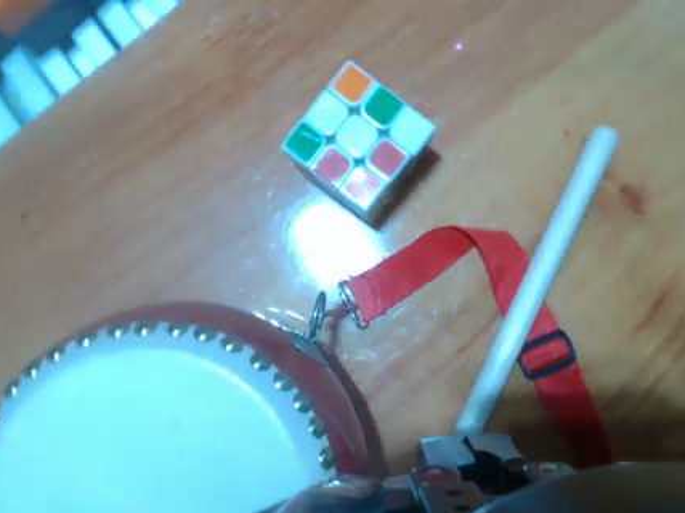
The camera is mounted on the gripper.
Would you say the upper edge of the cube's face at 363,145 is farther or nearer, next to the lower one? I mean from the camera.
farther
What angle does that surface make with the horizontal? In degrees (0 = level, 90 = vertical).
0 deg
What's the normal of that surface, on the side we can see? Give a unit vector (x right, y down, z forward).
(-0.07, -0.08, -0.99)
